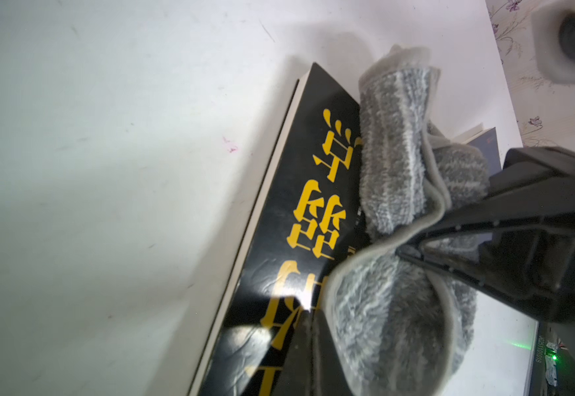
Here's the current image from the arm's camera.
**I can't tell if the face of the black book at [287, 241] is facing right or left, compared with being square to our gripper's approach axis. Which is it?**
right

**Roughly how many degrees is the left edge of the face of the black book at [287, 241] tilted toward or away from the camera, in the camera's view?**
27° toward

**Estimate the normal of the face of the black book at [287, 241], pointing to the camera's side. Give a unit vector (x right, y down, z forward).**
[0.45, -0.07, -0.89]

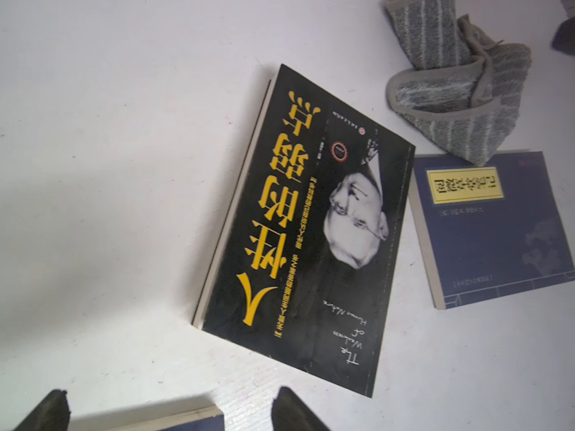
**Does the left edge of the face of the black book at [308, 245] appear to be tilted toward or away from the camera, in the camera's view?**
toward

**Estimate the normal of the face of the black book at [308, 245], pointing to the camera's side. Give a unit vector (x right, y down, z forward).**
[0.60, -0.23, -0.77]

